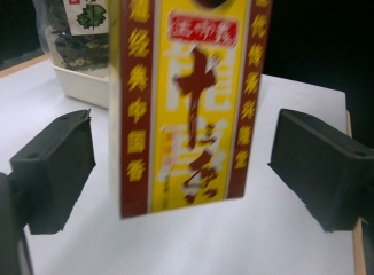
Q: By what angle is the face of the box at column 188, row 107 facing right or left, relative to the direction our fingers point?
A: 19 degrees right
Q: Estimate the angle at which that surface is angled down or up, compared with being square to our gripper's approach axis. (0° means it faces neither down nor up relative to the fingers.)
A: 2 degrees up
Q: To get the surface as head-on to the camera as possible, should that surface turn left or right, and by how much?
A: turn it 24 degrees left
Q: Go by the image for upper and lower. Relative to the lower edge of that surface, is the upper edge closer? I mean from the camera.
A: yes
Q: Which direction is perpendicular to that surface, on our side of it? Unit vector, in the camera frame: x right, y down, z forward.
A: (0.40, 0.26, -0.88)
